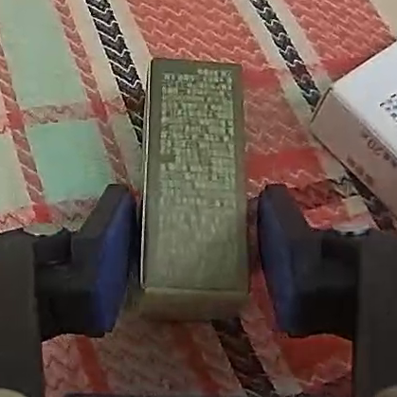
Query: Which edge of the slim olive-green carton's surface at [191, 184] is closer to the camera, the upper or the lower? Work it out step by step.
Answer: Normal (right, down, forward): [0.11, -0.38, -0.92]
Result: the lower edge
